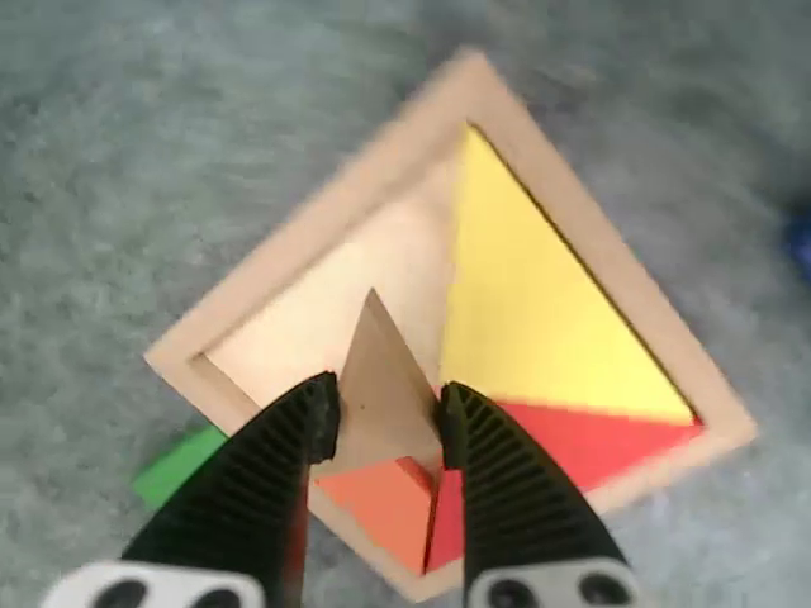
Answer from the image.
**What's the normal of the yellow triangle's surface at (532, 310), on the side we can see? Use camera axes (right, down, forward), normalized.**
(-0.09, 0.45, -0.89)

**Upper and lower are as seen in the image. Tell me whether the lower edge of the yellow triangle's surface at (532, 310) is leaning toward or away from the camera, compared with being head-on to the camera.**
Away from the camera.

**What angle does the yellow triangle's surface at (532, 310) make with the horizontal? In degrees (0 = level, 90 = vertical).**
2 degrees.

